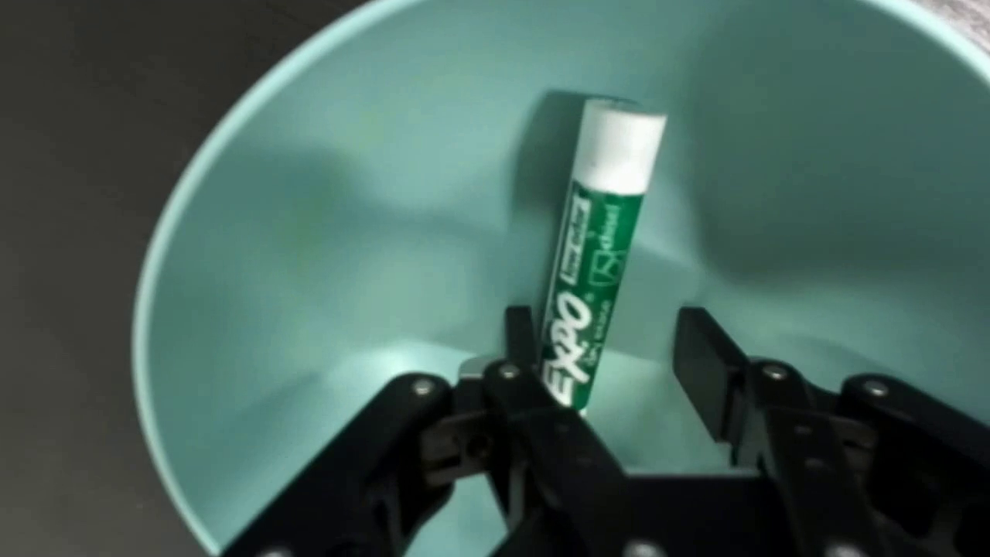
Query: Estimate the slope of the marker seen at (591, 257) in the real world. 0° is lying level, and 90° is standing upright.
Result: 0°
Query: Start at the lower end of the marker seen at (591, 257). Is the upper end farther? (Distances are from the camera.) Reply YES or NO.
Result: NO
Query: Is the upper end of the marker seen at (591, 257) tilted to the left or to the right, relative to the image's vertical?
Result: right
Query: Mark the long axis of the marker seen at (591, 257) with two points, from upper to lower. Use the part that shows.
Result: (625, 102) and (558, 405)
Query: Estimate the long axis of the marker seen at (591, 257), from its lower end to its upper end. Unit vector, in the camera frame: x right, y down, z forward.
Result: [0.12, -0.88, -0.45]
